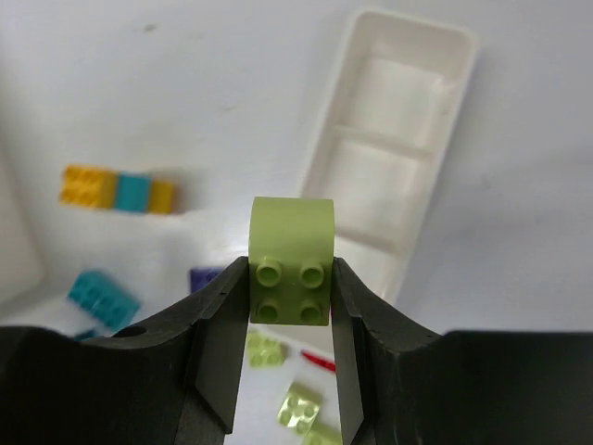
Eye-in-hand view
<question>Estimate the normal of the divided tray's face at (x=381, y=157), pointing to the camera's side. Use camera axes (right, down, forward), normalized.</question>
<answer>[-0.17, -0.01, -0.99]</answer>
